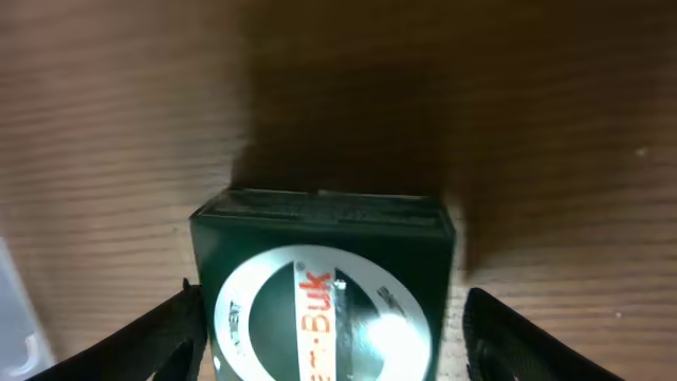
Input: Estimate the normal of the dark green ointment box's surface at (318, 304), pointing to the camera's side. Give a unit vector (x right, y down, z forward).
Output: x=-0.12, y=0.29, z=-0.95
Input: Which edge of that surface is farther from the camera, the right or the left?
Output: The left edge.
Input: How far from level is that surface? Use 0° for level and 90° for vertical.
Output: 4 degrees.
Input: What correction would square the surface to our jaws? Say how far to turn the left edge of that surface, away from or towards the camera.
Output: Turn it towards the camera by 7 degrees.
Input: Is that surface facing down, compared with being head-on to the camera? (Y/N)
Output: Y
